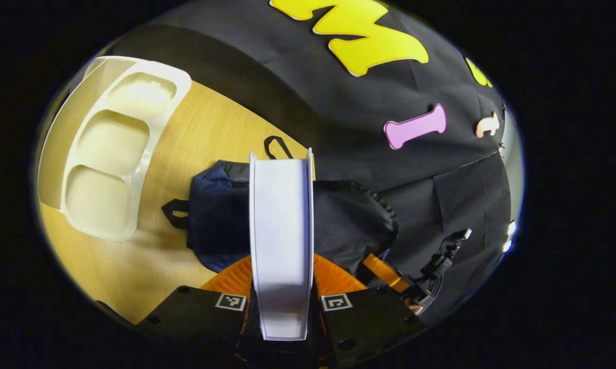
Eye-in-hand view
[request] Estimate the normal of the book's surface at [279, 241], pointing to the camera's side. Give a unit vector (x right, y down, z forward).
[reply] x=0.13, y=-0.17, z=-0.98
